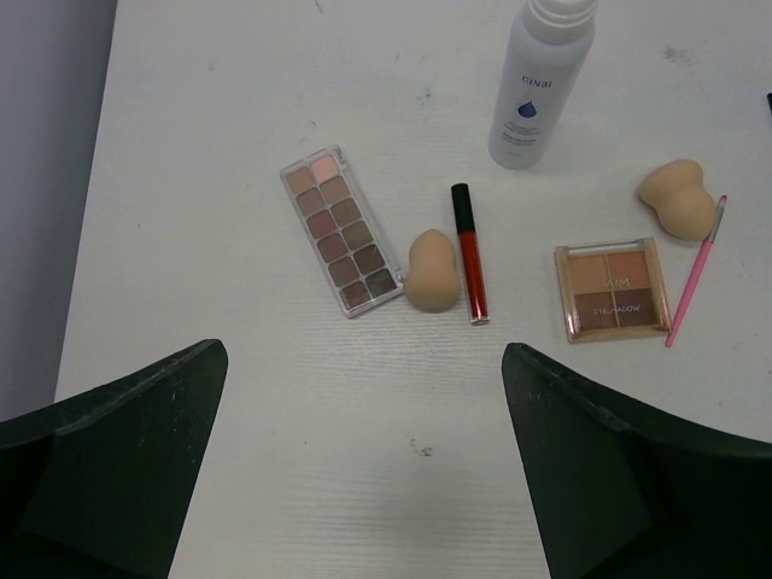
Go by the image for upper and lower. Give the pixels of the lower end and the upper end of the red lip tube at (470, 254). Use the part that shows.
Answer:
(481, 324) and (458, 183)
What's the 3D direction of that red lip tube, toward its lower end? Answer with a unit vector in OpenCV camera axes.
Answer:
x=0.12, y=0.97, z=-0.20
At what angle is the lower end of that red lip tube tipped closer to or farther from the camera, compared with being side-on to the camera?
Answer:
15° closer to the camera
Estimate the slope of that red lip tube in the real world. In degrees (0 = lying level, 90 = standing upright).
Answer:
2°
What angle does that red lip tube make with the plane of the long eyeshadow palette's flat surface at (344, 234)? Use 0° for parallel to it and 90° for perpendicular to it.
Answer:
2°
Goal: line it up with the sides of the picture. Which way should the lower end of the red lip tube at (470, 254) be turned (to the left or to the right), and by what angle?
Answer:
Turn it 9° to the left
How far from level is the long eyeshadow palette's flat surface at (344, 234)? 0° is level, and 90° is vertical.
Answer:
0°
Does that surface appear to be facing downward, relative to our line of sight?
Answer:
No
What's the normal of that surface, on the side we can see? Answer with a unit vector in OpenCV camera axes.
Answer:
x=-0.11, y=-0.22, z=-0.97
